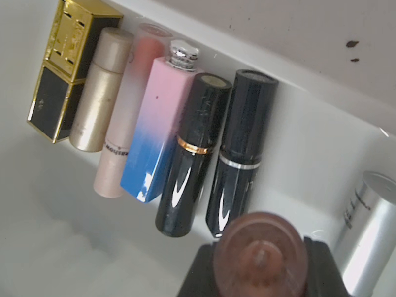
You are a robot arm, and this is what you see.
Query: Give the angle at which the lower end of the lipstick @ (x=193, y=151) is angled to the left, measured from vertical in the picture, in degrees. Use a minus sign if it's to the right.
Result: 16
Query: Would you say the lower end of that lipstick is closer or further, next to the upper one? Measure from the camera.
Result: further
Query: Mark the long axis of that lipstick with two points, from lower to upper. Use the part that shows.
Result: (x=169, y=236) and (x=214, y=75)
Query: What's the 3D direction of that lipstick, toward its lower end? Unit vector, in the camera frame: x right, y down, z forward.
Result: [-0.25, 0.85, 0.46]
